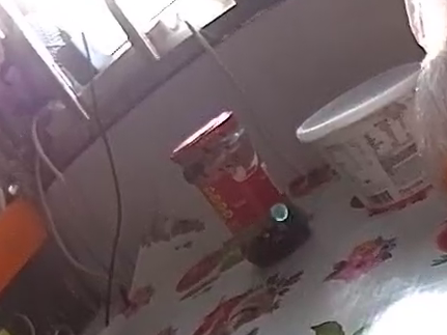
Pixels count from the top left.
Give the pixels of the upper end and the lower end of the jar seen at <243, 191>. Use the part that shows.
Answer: <199, 128> and <287, 255>
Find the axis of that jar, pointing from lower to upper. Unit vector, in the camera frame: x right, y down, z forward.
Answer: [-0.57, -0.81, -0.14]
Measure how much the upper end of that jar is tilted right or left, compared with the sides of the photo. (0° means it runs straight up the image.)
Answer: 34° left
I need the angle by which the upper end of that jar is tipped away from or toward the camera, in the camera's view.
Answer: 11° toward
